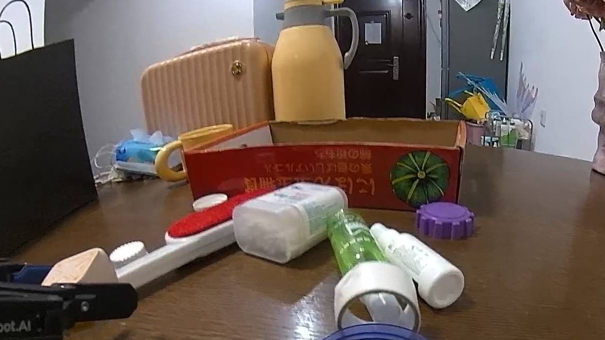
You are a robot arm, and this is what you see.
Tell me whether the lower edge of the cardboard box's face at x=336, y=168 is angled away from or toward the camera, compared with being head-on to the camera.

Away

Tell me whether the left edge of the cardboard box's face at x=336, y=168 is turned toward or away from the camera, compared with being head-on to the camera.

Away

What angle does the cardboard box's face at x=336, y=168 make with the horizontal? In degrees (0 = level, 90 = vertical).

88 deg

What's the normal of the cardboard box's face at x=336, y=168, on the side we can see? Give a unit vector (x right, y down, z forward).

x=-0.38, y=0.29, z=-0.88

